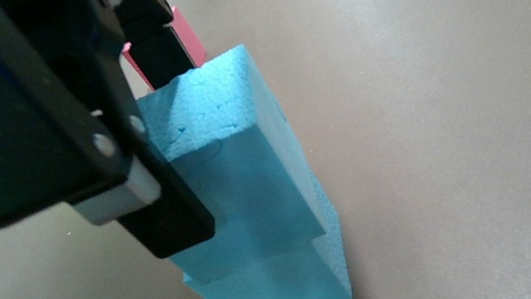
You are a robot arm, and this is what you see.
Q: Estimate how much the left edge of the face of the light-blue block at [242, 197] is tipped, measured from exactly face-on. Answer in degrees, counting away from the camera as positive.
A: -2
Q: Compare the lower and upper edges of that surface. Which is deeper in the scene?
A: lower
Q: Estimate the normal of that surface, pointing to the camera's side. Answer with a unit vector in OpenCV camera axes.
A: [0.06, 0.64, -0.77]
